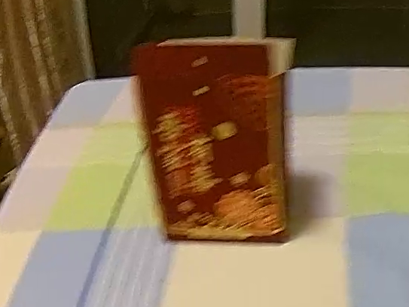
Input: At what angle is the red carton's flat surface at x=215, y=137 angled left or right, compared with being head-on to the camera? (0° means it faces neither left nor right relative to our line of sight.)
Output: left by 15°
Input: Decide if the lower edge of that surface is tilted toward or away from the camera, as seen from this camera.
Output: away
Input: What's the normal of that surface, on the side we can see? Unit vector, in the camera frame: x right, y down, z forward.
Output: x=-0.23, y=0.53, z=-0.81
